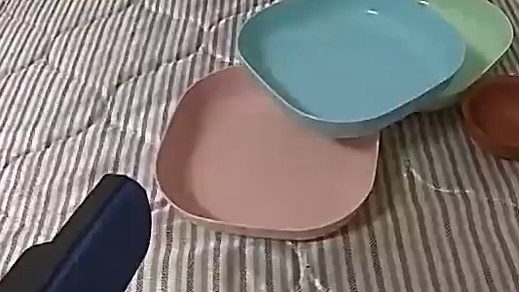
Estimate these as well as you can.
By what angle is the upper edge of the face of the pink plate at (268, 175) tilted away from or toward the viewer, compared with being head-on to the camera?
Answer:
37° away from the viewer.
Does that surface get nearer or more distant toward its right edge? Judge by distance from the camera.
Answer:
Nearer.
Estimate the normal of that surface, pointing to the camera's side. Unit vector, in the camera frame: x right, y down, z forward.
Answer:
x=-0.16, y=-0.64, z=-0.75
